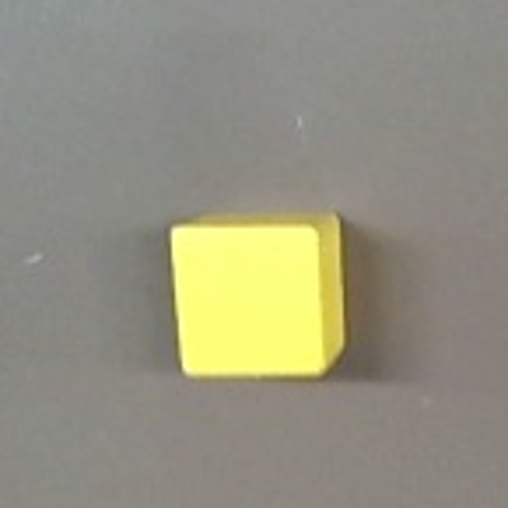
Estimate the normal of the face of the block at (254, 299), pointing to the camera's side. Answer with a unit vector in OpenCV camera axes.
x=-0.21, y=0.10, z=-0.97
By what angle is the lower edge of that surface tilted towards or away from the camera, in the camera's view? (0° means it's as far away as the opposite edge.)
Away by 8 degrees
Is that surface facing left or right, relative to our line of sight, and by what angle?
Left by 12 degrees
